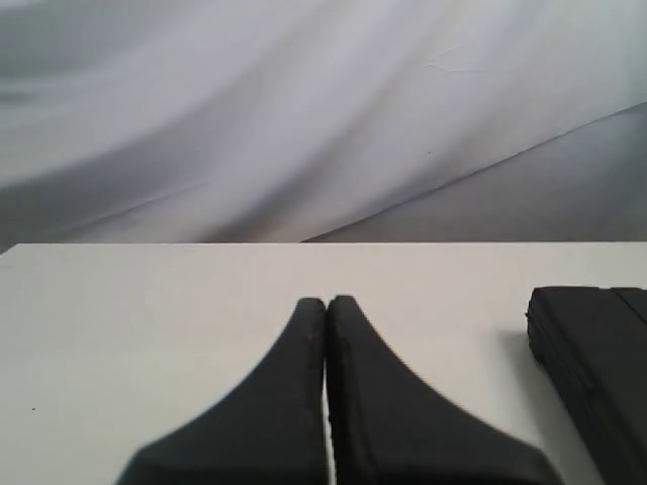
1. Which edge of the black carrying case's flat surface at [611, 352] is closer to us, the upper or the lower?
Lower
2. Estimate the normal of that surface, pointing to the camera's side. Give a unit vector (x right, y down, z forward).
x=-0.02, y=-0.92, z=-0.39
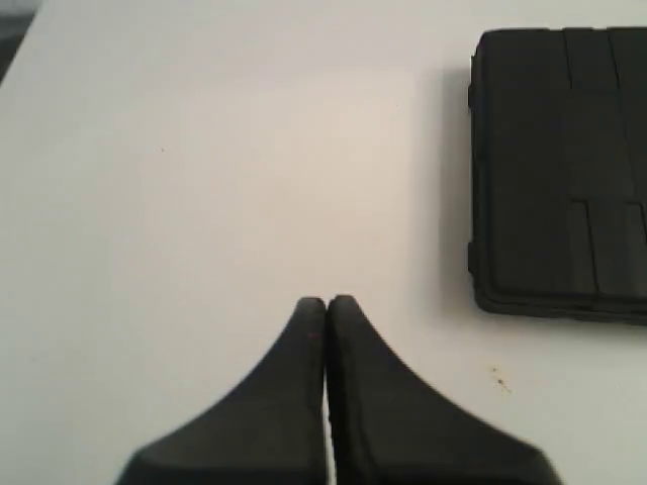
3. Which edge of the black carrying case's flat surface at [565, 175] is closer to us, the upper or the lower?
Lower
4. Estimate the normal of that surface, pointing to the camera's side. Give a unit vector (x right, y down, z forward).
x=-0.14, y=-0.40, z=-0.90
